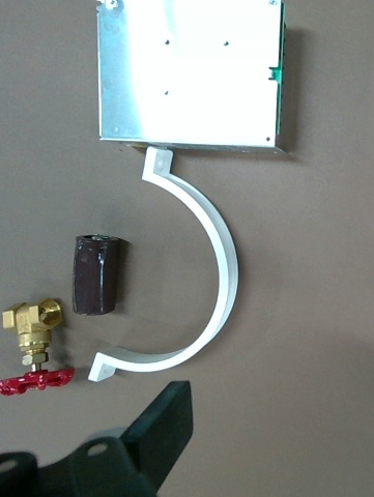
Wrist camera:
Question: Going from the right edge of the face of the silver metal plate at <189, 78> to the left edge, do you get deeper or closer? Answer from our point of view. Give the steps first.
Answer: Normal (right, down, forward): [-0.44, 0.12, -0.89]
Result: Deeper.

